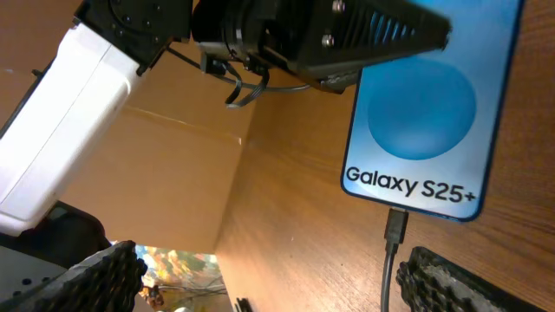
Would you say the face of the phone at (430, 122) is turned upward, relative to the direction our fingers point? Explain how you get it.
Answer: Normal (right, down, forward): (-0.58, -0.07, -0.81)
Fingers: (0.00, -0.42, 0.91)
Result: Yes
